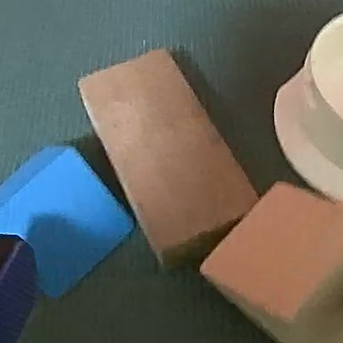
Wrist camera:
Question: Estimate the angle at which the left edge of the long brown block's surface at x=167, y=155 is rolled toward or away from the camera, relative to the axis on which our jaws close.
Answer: 3 deg away.

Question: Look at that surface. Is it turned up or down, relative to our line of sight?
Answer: Up.

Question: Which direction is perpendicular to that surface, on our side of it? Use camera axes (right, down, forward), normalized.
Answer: (-0.10, -0.50, -0.86)

